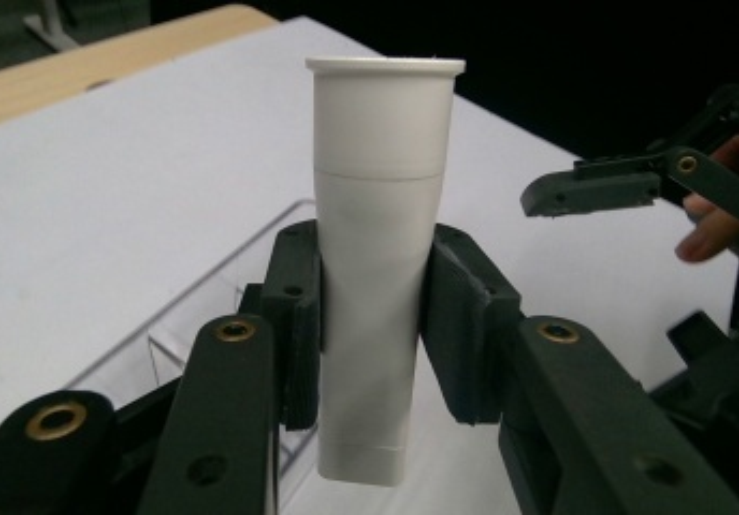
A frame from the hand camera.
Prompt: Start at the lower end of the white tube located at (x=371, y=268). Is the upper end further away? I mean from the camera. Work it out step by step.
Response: Ends: upper (x=382, y=57); lower (x=358, y=483)
Axis, lower to upper (right, down, forward): x=0.05, y=-0.94, z=-0.32
Result: No

